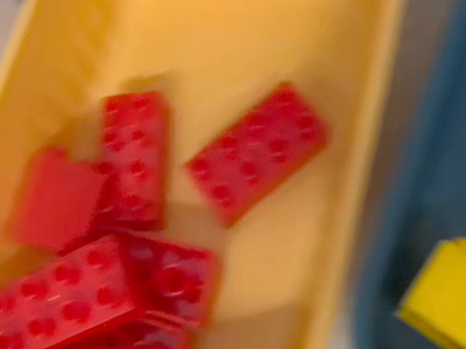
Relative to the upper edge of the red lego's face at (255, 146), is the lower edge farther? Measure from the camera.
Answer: nope
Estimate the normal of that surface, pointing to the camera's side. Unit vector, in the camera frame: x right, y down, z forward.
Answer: x=-0.12, y=-0.24, z=-0.96
